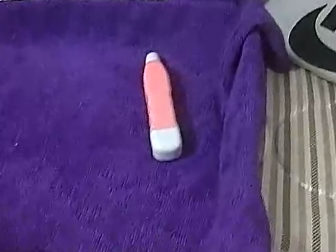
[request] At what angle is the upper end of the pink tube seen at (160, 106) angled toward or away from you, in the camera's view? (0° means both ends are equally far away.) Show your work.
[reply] Ends: upper (152, 52); lower (169, 161)
Axis, lower to upper (right, down, forward): (-0.11, -0.71, 0.70)
Result: 48 degrees away
